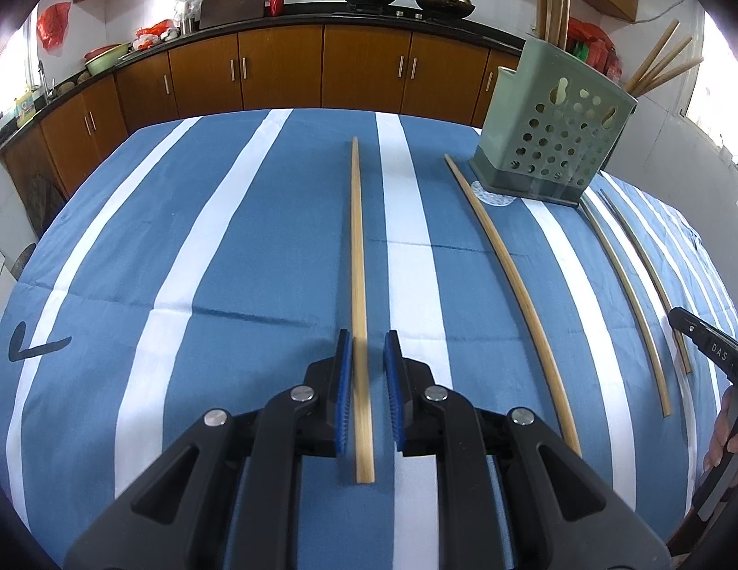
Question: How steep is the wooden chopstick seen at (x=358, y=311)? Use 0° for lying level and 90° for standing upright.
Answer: 0 degrees

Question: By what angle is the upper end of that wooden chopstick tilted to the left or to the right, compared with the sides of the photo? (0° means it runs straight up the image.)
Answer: To the left by 2 degrees

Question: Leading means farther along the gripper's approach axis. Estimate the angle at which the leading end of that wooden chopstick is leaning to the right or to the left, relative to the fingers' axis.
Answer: To the left by 3 degrees

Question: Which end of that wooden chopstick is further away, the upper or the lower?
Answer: The upper end

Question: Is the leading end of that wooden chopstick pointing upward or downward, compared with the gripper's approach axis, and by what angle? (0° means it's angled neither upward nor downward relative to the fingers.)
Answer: Upward by 37 degrees

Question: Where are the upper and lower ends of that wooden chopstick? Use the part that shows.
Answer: (x=354, y=136) and (x=365, y=483)

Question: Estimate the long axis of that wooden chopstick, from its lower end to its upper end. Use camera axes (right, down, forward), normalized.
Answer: (-0.05, -0.82, 0.57)

